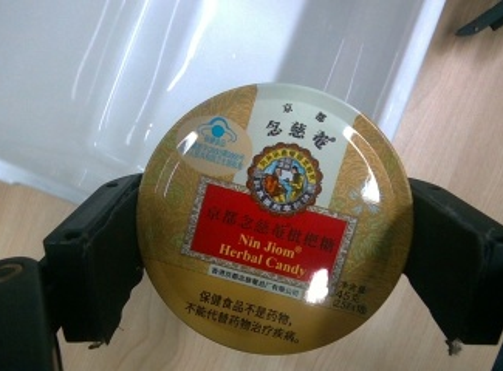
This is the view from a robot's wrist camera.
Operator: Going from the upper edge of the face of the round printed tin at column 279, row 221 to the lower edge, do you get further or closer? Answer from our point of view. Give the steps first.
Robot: Normal (right, down, forward): (0.01, 0.09, -1.00)
Result: Further.
